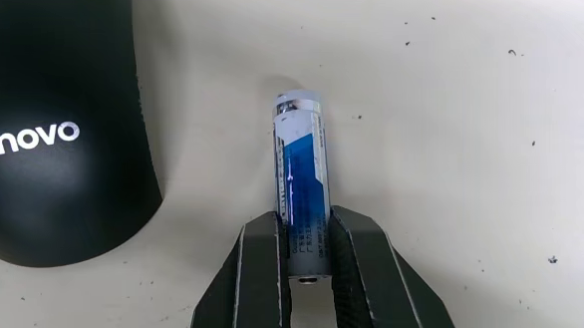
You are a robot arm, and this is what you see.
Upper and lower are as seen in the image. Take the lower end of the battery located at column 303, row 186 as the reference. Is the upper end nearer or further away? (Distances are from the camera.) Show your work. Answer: Ends: upper column 297, row 89; lower column 309, row 281
Axis, lower to upper (right, down, forward): [-0.05, -0.95, 0.32]
Result: further away
